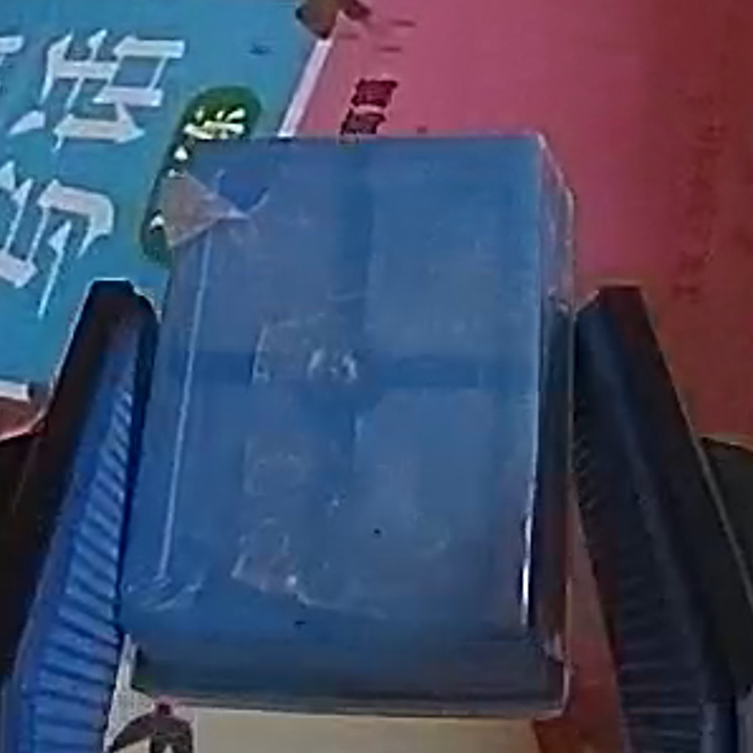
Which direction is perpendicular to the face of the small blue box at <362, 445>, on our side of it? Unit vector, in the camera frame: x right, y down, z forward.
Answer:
x=-0.06, y=-0.23, z=-0.97
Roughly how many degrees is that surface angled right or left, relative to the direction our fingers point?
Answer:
6° left
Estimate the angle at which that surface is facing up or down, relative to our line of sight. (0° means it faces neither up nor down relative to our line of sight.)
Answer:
11° up
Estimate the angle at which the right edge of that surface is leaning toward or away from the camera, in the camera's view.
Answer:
4° toward the camera
